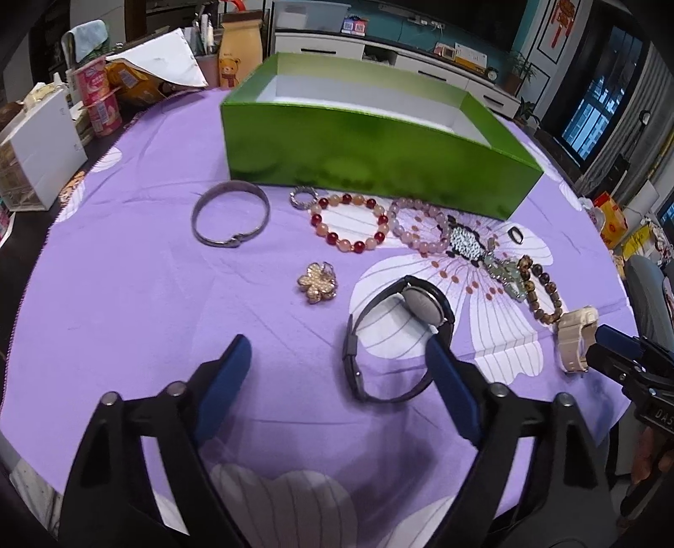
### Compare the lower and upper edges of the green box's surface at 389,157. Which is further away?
The lower edge

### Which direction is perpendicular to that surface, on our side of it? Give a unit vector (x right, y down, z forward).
[0.00, 0.86, -0.51]

